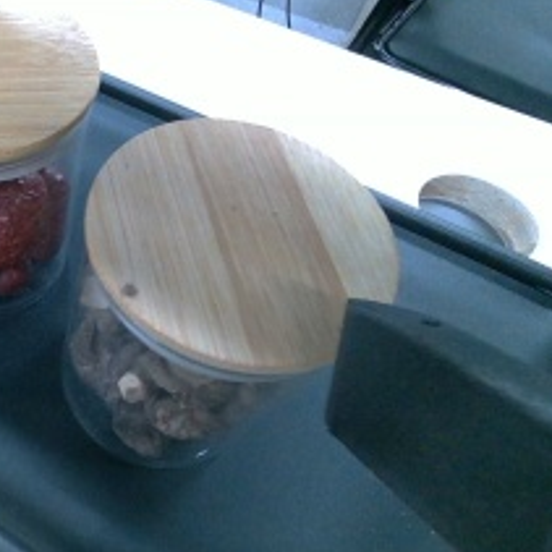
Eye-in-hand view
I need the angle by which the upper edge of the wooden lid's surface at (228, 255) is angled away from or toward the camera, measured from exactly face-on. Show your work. Normal (right, down, forward): [0.37, -0.51, -0.77]
Result: 35° away
